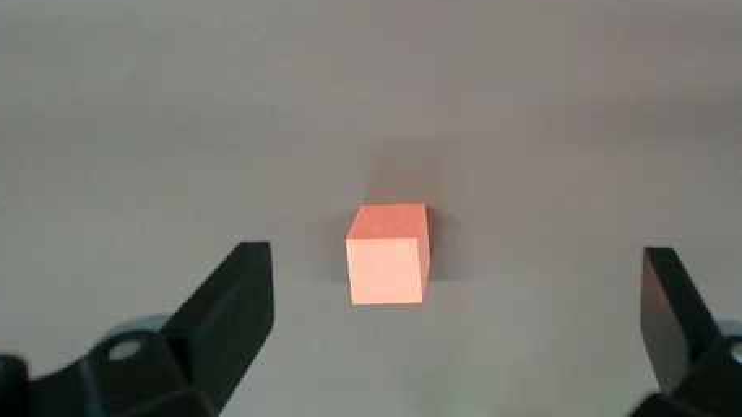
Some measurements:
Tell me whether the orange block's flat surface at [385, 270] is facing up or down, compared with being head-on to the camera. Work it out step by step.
Normal (right, down, forward): [-0.16, 0.40, -0.90]
Result: down
